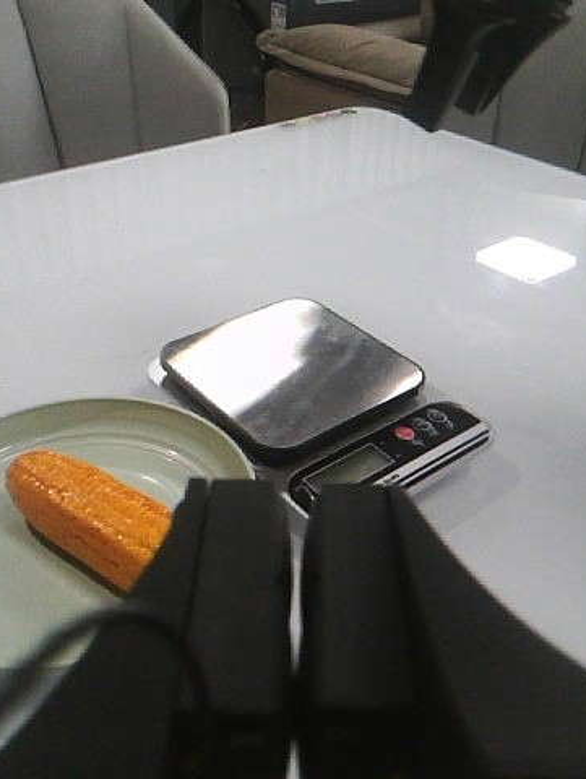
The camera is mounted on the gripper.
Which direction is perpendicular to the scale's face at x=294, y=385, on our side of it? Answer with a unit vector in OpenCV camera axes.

[0.04, -0.81, -0.58]

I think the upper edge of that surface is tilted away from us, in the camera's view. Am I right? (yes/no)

yes

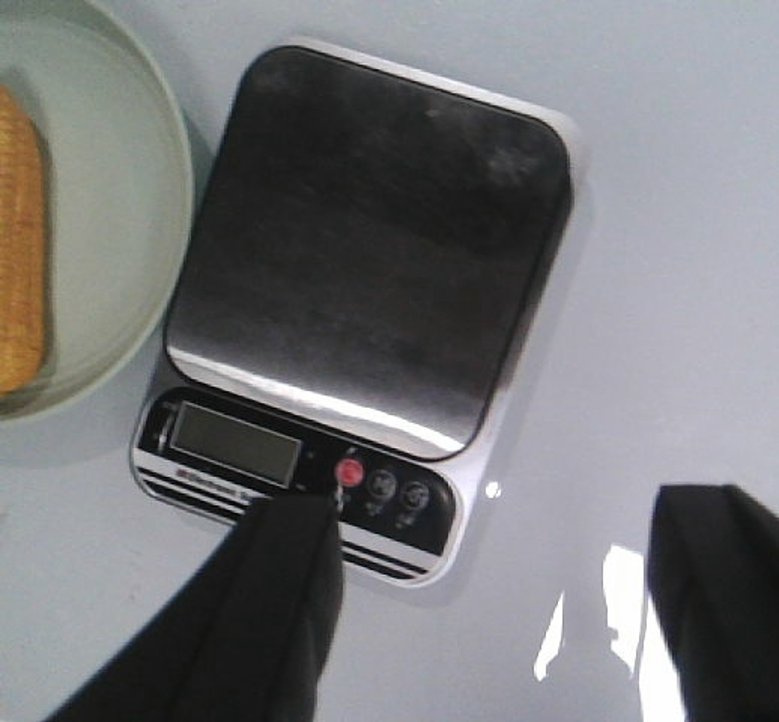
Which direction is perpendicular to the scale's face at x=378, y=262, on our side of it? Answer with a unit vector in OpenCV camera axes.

[-0.22, 0.07, -0.97]

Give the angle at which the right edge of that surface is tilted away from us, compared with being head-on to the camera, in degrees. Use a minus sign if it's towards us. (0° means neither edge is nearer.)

-14

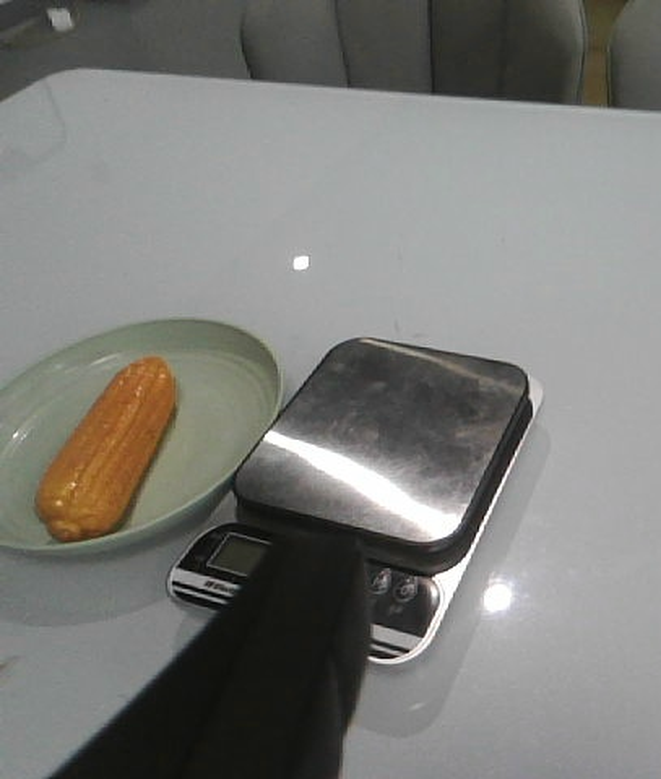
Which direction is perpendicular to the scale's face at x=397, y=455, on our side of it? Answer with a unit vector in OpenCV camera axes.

[-0.23, -0.72, -0.65]

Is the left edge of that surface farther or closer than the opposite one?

farther

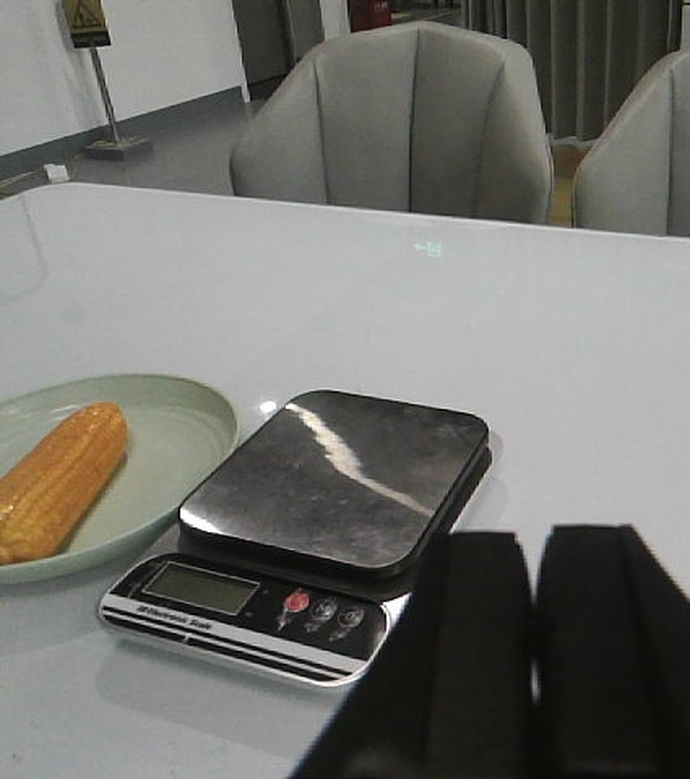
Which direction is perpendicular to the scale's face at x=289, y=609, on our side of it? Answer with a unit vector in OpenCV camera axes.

[-0.18, -0.79, -0.59]

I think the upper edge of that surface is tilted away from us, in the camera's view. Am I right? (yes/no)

yes

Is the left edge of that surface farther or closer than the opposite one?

farther

